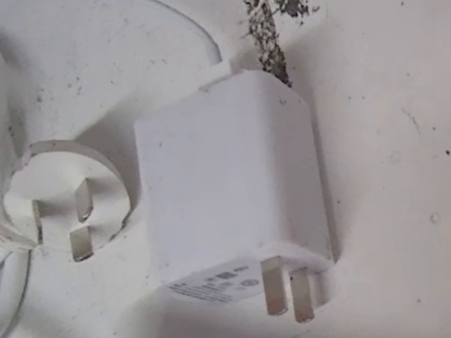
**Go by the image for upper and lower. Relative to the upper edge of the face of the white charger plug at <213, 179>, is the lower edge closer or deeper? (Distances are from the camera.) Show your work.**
Normal (right, down, forward): [-0.64, -0.30, -0.70]
Result: Closer.

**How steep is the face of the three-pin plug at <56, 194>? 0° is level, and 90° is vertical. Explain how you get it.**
Normal (right, down, forward): [0.20, 0.40, -0.90]
Up: [-0.66, -0.31, -0.69]
Result: 69°.

